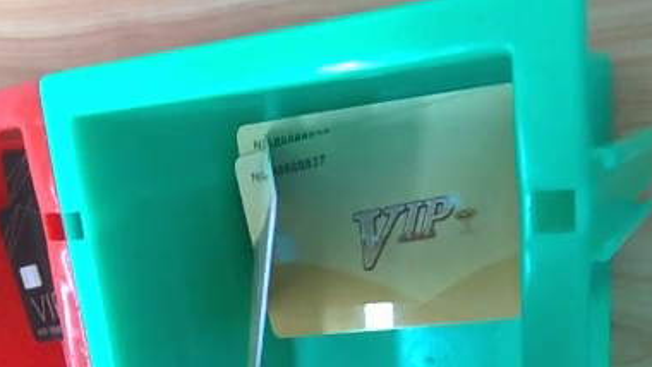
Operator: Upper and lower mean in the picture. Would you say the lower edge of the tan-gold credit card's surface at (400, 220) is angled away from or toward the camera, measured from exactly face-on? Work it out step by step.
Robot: Normal (right, down, forward): x=-0.48, y=0.13, z=-0.87
Result: Away
